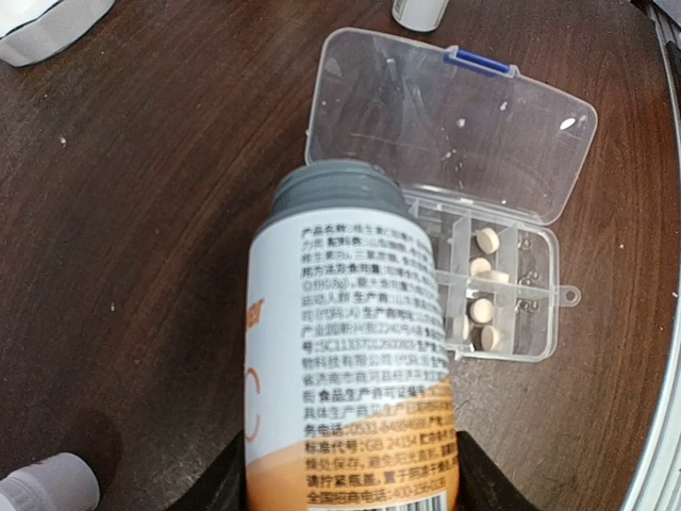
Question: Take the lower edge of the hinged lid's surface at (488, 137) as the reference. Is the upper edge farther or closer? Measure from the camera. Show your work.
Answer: Normal (right, down, forward): [-0.08, 0.60, -0.79]
Result: Closer

